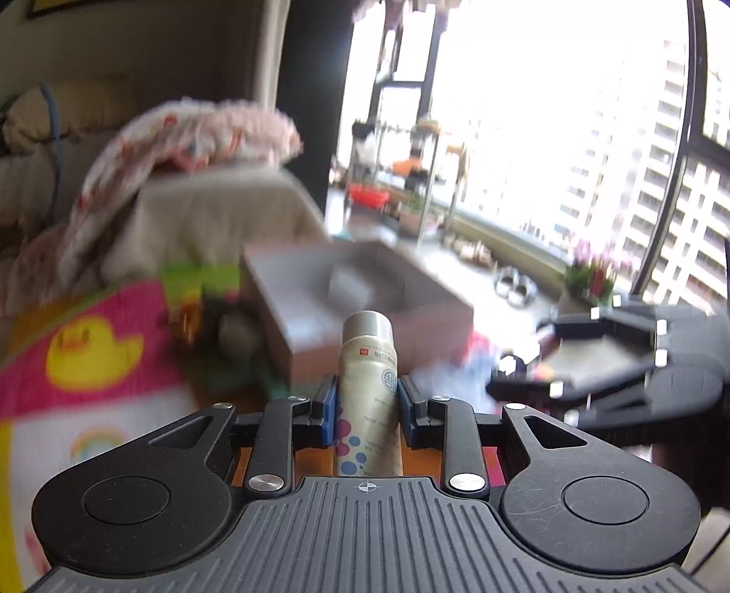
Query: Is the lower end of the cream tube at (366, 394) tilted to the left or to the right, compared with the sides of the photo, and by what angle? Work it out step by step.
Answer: Ends: lower (364, 476); upper (368, 311)
Result: Left by 2 degrees
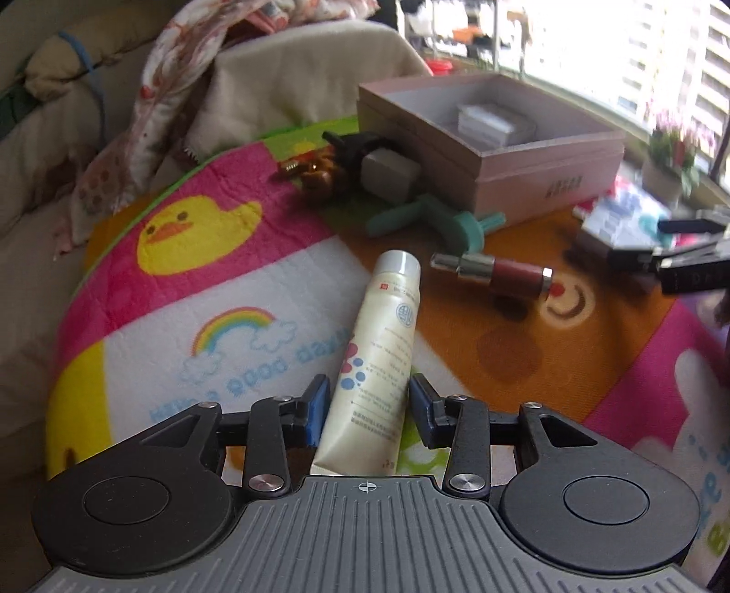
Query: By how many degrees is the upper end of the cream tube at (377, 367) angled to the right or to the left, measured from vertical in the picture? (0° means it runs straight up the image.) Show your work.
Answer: Ends: upper (399, 250); lower (354, 483)
Result: Right by 11 degrees
